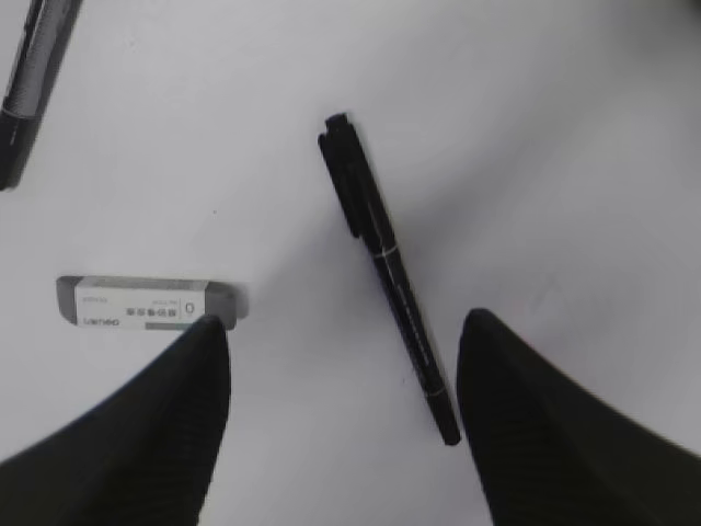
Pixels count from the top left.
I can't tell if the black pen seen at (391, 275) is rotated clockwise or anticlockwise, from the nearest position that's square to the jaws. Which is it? Anticlockwise.
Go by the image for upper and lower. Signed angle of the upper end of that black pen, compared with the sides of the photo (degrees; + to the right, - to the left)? -21
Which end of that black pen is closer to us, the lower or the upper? The upper end.
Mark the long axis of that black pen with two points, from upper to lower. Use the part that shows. (331, 117) and (456, 443)
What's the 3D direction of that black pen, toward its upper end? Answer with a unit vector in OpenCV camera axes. [-0.35, -0.86, -0.38]
